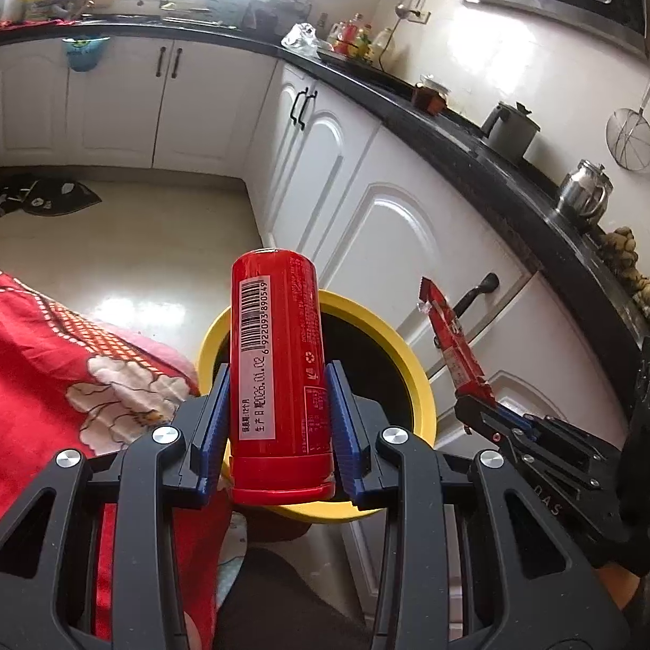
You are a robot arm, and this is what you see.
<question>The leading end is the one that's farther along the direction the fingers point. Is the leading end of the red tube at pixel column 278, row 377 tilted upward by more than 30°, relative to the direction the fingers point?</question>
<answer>yes</answer>
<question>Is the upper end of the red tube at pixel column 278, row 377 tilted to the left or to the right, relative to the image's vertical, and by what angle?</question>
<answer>1° left</answer>
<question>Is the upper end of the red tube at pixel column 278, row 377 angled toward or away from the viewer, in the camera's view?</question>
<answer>away</answer>
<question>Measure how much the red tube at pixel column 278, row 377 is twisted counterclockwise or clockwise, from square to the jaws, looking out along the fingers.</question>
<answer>1° CCW</answer>
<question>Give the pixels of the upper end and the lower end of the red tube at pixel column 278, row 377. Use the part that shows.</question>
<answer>column 276, row 248 and column 280, row 504</answer>
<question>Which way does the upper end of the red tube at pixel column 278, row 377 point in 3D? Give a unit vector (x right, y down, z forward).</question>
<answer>[-0.08, -0.93, 0.36]</answer>
